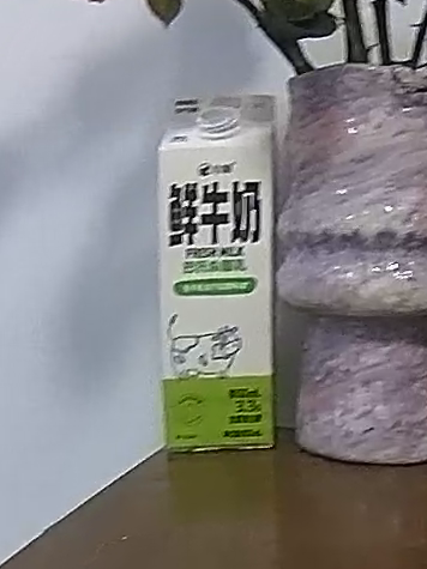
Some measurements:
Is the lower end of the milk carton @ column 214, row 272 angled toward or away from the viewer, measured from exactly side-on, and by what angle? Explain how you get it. Ends: lower column 216, row 449; upper column 219, row 96
Axis, upper to lower (right, down, forward): (0.01, 1.00, 0.06)
Result: 3° away from the viewer
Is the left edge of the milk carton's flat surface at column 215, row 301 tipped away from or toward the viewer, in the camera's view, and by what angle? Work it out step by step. Normal (right, down, forward): (-0.12, 0.06, -0.99)
Result: 7° away from the viewer
